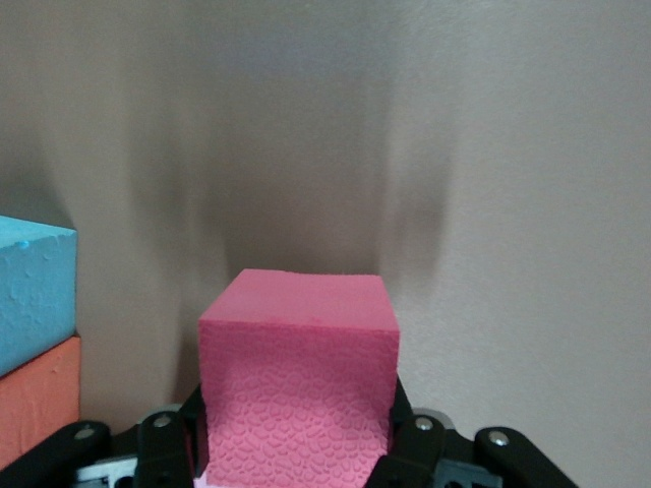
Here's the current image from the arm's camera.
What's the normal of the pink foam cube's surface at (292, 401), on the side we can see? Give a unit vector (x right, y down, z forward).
[-0.04, 0.16, -0.99]

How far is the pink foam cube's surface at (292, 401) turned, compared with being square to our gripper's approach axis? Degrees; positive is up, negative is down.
-5

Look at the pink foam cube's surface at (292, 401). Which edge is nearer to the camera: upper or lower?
The upper edge

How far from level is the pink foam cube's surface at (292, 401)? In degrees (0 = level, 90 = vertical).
5°

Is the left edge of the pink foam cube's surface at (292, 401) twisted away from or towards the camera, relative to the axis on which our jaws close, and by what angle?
2° away from the camera

